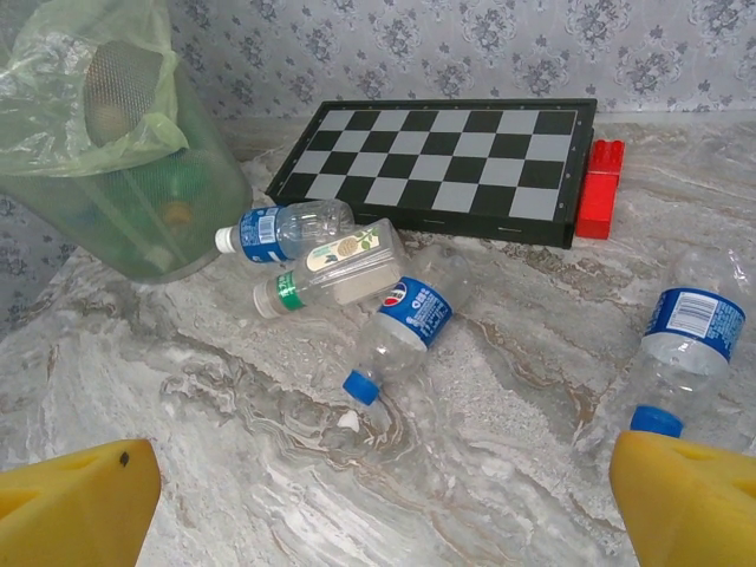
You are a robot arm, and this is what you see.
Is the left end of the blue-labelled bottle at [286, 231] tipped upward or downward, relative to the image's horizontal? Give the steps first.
Ends: left [217, 247]; right [353, 216]
Result: down
